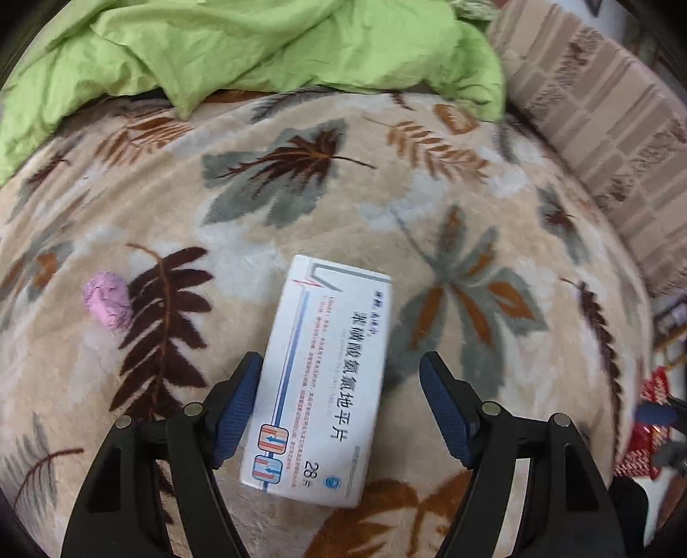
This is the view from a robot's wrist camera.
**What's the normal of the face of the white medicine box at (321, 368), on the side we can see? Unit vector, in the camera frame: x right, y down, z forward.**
(0.12, -0.48, -0.87)

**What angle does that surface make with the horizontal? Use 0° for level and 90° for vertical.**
5 degrees

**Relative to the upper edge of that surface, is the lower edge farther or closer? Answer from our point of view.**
closer

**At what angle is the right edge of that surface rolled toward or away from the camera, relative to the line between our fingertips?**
away from the camera by 6 degrees

